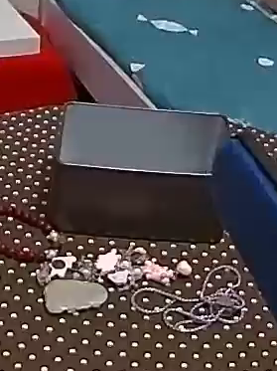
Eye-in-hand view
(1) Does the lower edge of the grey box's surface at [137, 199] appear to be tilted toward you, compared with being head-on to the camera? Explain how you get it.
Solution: Normal (right, down, forward): x=0.04, y=0.59, z=-0.81
Result: No.
